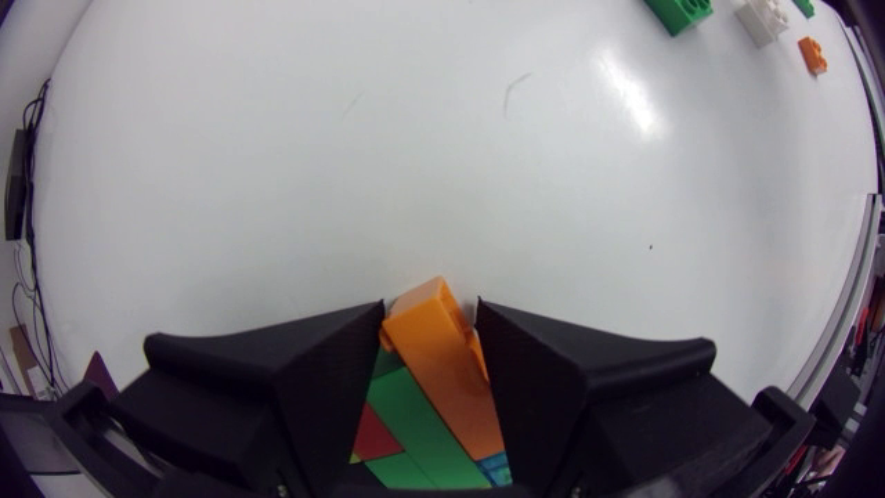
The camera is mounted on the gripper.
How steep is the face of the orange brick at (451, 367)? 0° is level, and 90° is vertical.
7 degrees
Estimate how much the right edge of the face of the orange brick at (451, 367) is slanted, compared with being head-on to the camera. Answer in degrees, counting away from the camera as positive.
6
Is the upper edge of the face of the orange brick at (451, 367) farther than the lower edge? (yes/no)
no
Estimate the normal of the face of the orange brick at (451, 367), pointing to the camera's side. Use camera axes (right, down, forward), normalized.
(0.06, 0.19, -0.98)
